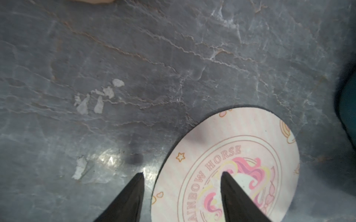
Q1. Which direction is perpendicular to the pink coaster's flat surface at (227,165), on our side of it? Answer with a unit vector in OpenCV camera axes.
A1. (0.22, 0.19, -0.96)

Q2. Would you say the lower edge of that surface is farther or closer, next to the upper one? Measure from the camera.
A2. Farther

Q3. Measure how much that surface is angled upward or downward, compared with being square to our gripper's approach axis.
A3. 16 degrees up

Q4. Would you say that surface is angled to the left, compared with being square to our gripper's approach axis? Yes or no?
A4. No

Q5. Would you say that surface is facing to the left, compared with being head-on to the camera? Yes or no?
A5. No

